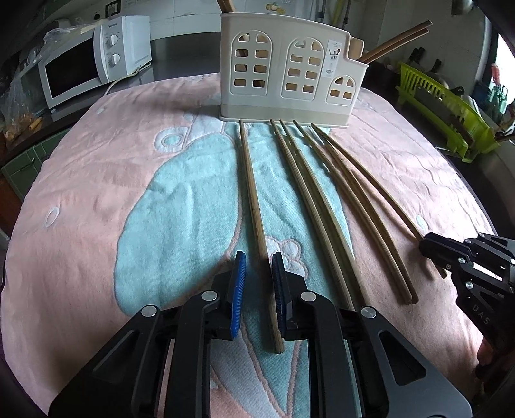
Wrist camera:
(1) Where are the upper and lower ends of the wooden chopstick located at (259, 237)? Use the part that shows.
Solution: (240, 119) and (279, 353)
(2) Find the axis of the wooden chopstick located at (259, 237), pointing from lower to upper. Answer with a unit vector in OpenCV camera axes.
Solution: [-0.14, -0.82, 0.55]
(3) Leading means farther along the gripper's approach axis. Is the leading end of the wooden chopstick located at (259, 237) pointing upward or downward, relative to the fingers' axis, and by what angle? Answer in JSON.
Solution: {"direction": "up", "degrees": 40}
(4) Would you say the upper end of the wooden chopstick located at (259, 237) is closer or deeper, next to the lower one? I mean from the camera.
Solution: Deeper
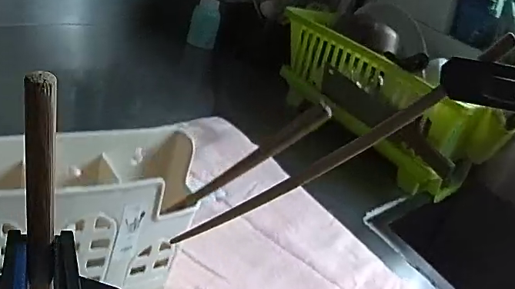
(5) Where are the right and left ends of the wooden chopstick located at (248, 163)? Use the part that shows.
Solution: (329, 107) and (164, 215)
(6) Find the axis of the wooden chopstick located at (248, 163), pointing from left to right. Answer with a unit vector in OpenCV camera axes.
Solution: [0.78, -0.51, -0.35]
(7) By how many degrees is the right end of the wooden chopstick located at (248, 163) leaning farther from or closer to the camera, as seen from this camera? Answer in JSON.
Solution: {"direction": "closer", "degrees": 24}
